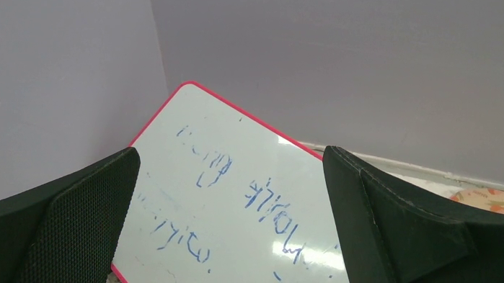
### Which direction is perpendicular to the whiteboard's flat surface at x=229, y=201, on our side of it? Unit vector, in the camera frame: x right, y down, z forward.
x=-0.26, y=-0.38, z=-0.89

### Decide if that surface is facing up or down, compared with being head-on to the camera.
up

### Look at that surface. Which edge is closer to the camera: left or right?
the right edge

